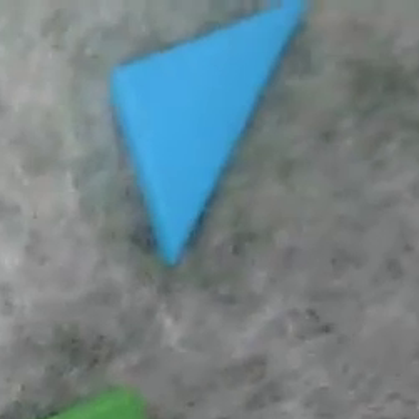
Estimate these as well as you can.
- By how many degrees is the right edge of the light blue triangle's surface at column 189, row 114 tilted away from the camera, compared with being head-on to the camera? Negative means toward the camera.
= 15
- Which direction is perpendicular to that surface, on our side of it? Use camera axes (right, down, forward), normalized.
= [0.28, -0.03, -0.96]
